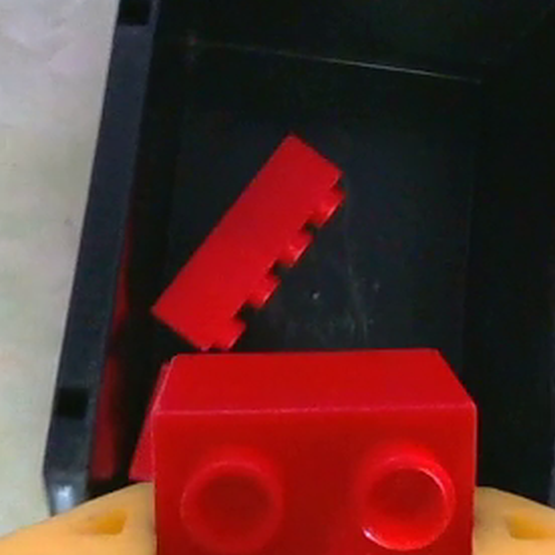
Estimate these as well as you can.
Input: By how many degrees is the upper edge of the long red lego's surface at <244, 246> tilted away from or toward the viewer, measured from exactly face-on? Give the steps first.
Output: Normal (right, down, forward): x=0.07, y=-0.08, z=-0.99
Result: 7° away from the viewer
